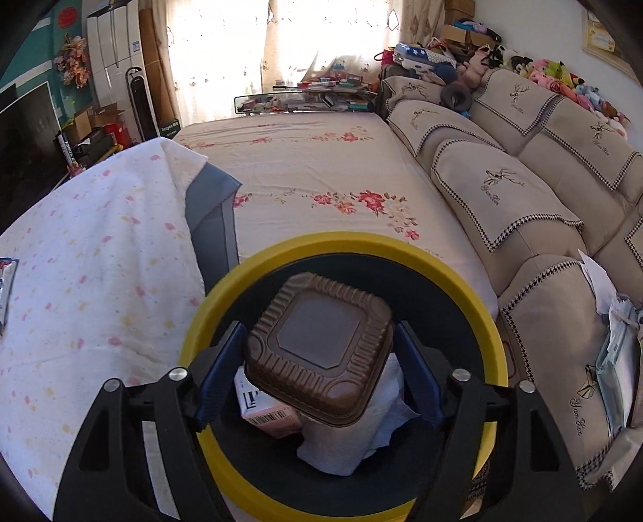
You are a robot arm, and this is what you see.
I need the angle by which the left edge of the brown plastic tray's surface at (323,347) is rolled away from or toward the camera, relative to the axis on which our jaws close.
Away from the camera by 1 degree.
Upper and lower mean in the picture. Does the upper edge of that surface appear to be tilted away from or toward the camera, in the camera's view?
Away from the camera.
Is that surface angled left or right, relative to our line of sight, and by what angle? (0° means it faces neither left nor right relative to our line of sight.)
0 degrees.
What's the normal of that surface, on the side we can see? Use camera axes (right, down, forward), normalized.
[0.00, -0.67, -0.74]
